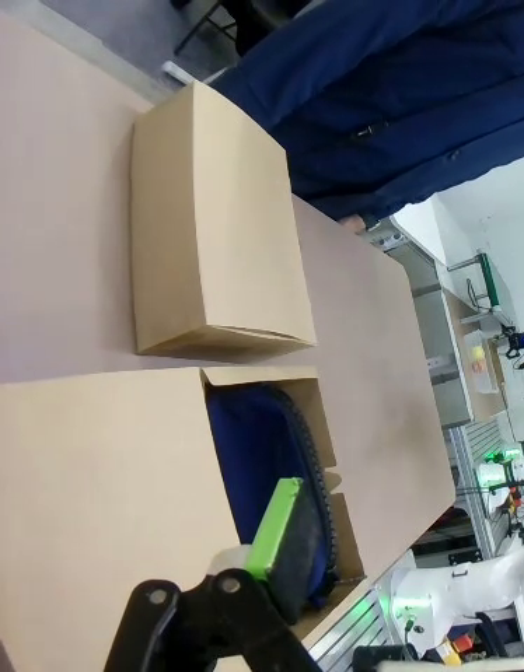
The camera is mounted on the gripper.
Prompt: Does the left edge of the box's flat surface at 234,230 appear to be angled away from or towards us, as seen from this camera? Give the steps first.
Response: Normal (right, down, forward): [0.79, -0.26, -0.55]
Result: Towards.

